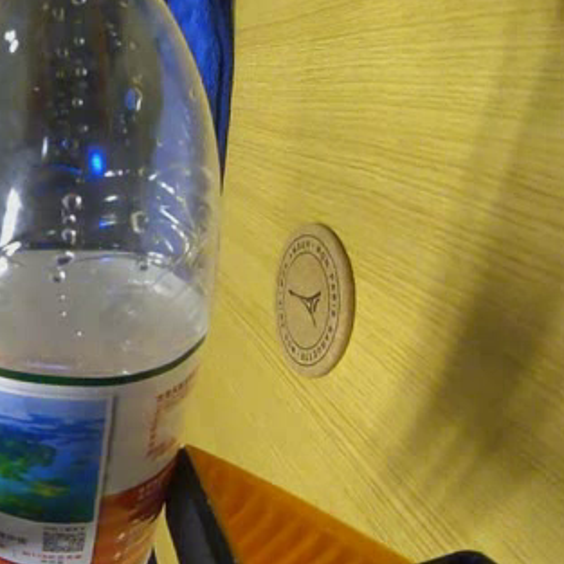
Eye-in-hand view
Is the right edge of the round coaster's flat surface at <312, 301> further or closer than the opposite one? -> closer
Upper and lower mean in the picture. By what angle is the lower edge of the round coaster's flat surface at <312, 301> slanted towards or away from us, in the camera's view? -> away by 2°
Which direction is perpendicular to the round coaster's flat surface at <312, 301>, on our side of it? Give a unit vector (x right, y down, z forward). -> (-0.91, 0.00, -0.42)
